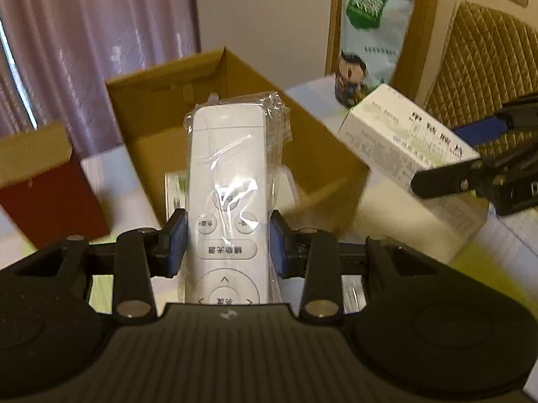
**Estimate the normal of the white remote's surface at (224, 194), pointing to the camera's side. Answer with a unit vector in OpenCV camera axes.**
x=0.06, y=-0.27, z=-0.96

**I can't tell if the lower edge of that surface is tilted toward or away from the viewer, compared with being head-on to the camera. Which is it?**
toward

